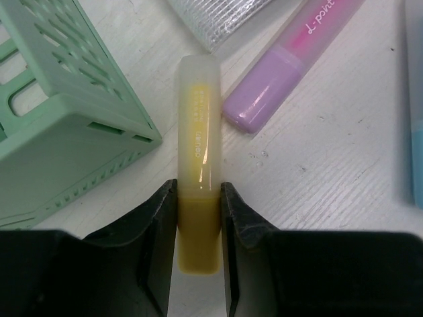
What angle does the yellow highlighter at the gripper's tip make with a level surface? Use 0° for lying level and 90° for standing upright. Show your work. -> Ends: upper (199, 55); lower (201, 275)
Axis, lower to upper (right, down, forward): [-0.01, -1.00, 0.06]
Up: [-0.10, -0.02, -1.00]
Result: 3°.
